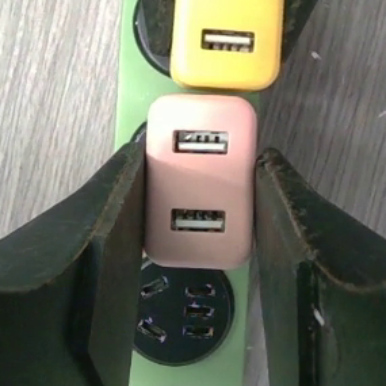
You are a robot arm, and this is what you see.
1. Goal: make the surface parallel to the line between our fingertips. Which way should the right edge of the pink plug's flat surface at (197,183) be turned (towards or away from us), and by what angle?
Turn it towards us by 1 degree
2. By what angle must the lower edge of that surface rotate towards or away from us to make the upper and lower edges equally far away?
Turn it towards us by 5 degrees
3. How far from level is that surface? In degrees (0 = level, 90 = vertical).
10 degrees
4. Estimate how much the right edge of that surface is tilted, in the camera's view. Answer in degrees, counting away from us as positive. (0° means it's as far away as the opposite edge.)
0
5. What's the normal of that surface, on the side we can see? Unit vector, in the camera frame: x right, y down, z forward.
x=-0.01, y=0.10, z=-1.00
